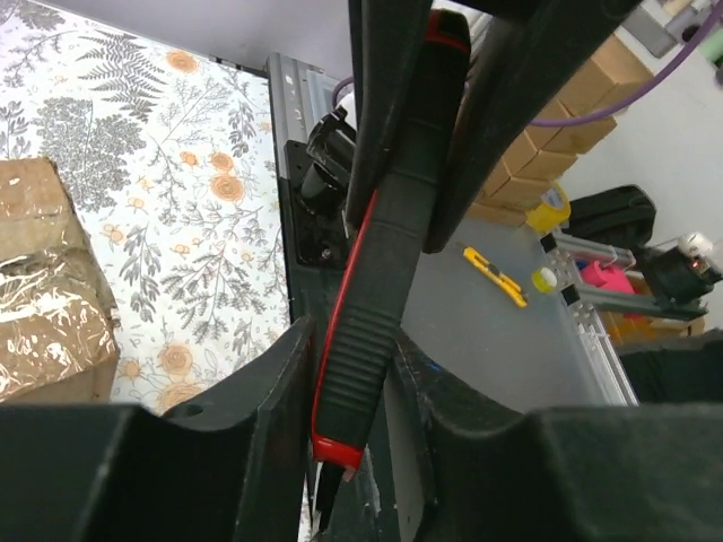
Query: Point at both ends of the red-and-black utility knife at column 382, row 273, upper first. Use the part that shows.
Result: column 456, row 13 and column 309, row 527
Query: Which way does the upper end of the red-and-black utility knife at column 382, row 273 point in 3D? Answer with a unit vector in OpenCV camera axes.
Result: x=0.28, y=-0.94, z=0.18
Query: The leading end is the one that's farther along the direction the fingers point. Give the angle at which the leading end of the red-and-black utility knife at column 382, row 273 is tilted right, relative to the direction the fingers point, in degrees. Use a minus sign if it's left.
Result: 18
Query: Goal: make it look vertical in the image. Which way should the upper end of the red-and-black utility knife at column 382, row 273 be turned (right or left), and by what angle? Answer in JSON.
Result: {"turn": "left", "degrees": 16}
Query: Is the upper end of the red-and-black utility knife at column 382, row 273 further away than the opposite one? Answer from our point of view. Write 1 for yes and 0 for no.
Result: 1
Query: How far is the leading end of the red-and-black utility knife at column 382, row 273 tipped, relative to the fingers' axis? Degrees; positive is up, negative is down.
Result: 30
